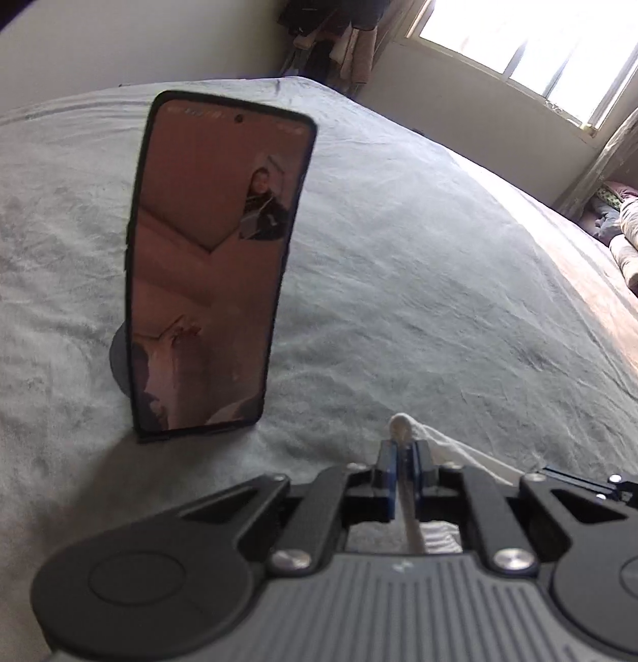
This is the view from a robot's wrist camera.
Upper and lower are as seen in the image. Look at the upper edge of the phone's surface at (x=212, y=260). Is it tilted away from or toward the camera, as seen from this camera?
toward

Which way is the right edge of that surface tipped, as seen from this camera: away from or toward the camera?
away

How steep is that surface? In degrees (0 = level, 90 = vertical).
71°

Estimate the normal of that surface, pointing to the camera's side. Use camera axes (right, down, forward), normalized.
(0.45, 0.43, -0.78)

